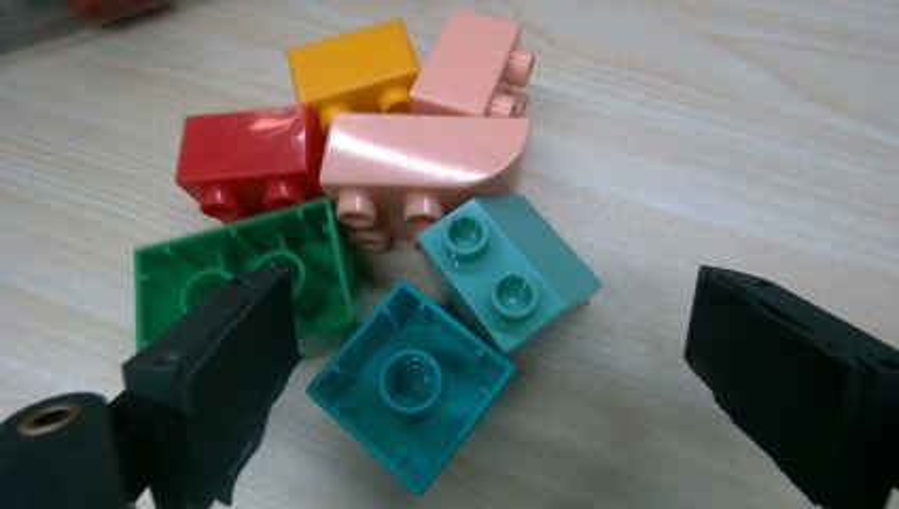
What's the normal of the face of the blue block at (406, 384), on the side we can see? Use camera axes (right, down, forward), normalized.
(-0.07, -0.39, -0.92)
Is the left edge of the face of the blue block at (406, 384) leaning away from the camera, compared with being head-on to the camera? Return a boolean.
true
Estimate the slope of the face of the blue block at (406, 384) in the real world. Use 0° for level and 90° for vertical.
3°
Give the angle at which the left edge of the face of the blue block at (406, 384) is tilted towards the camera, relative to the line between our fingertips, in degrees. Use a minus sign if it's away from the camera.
-5
